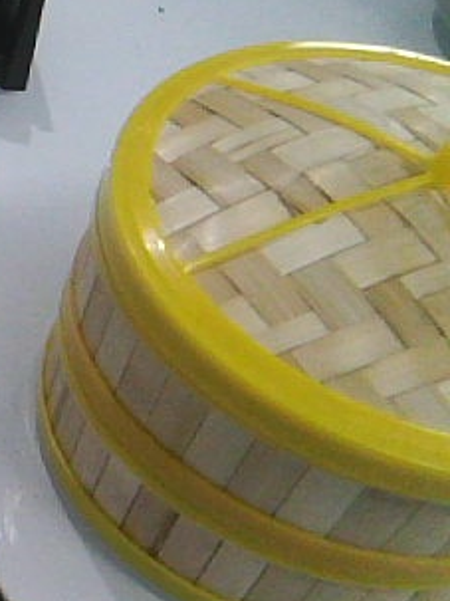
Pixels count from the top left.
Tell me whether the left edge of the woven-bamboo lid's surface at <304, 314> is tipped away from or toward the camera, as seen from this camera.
toward
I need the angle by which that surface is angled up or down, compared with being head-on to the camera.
up by 29 degrees
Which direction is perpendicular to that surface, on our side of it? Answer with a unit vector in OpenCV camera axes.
[0.17, -0.49, -0.85]
